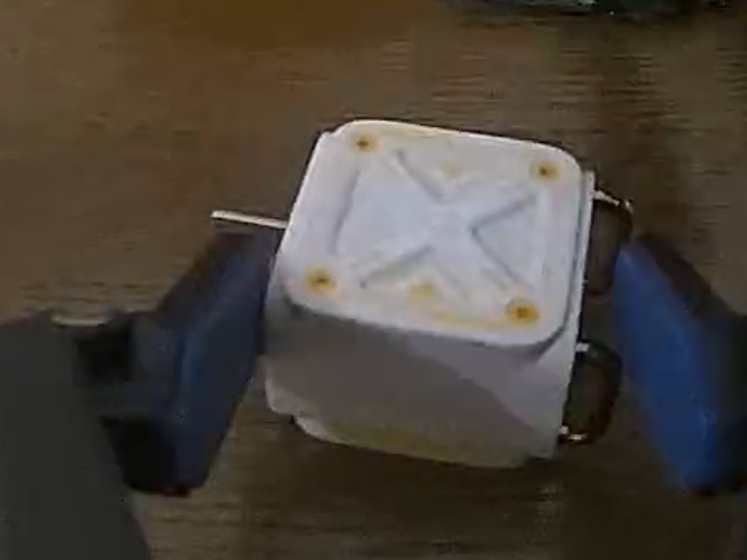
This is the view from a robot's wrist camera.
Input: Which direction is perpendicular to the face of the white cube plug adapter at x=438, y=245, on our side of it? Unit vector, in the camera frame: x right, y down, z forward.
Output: [-0.03, -0.58, -0.82]
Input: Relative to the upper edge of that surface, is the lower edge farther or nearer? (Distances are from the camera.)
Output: nearer
